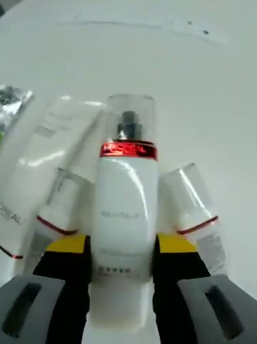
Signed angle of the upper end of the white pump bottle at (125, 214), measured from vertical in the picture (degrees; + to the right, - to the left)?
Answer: 4
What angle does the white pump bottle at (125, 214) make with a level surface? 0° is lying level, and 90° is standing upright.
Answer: 0°
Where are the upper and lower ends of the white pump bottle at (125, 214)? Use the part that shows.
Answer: (131, 94) and (117, 329)
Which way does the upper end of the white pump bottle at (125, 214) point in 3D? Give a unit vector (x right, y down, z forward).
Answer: (0.05, -0.98, 0.20)
